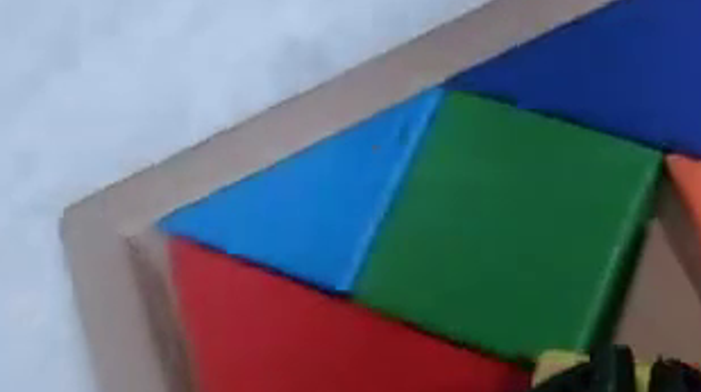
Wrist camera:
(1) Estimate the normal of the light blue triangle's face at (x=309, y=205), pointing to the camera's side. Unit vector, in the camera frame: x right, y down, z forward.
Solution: [-0.41, -0.36, -0.84]
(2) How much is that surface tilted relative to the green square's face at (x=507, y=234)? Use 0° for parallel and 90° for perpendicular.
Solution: 2°.
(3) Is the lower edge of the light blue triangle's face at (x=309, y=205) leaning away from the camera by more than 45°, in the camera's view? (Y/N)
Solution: N
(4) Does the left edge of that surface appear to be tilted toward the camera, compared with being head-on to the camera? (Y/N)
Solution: N
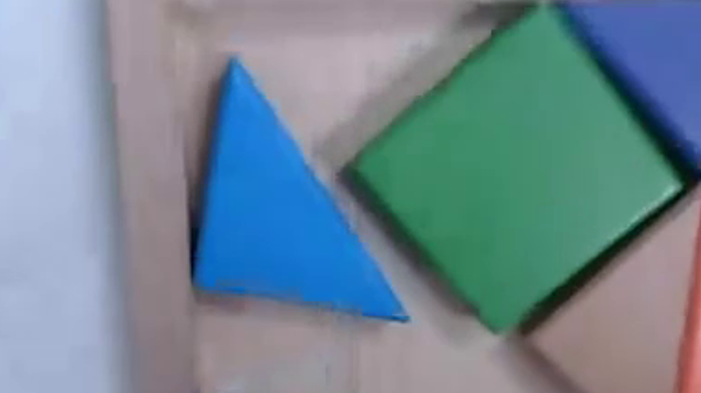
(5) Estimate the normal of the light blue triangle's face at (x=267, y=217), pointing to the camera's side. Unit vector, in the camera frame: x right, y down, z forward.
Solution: [0.05, 0.10, -0.99]
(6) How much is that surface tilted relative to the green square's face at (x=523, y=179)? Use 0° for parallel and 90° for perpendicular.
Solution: 2°.
